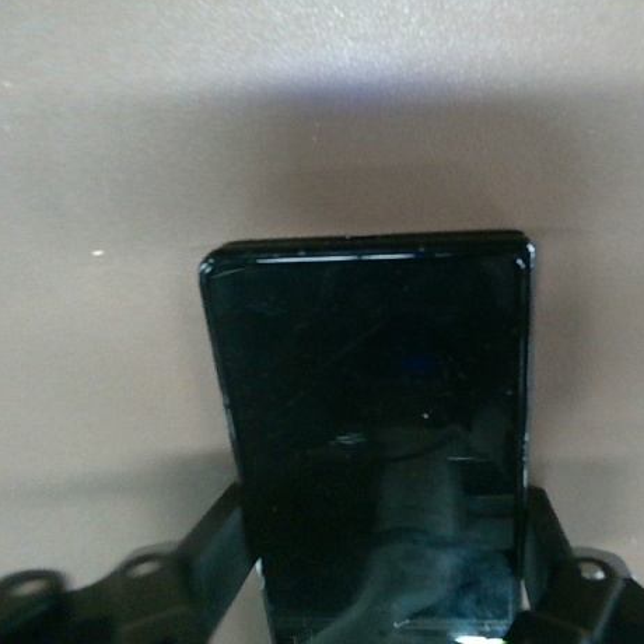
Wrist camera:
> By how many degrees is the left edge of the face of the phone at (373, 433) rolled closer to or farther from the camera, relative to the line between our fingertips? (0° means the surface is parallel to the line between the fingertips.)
Farther by 1°
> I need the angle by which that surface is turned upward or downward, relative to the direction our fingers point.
Down by 12°
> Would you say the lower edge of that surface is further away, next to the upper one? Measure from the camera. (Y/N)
Y
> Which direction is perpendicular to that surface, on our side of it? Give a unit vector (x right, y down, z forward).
(-0.19, 0.34, -0.92)
